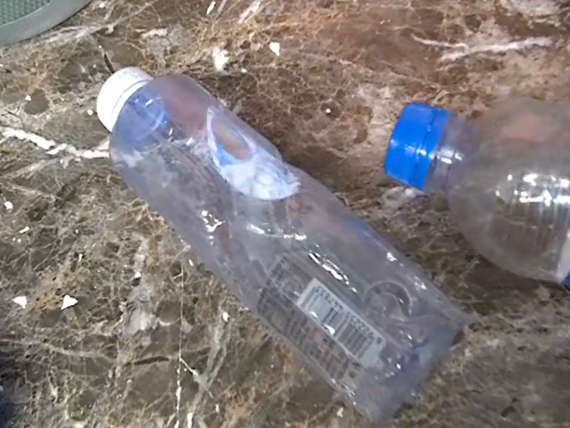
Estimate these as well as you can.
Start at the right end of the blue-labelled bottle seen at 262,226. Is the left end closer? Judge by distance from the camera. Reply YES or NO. NO
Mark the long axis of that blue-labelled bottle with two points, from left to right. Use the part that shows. 108,79 and 424,382
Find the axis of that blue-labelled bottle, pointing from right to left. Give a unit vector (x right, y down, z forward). [-0.71, -0.61, 0.36]
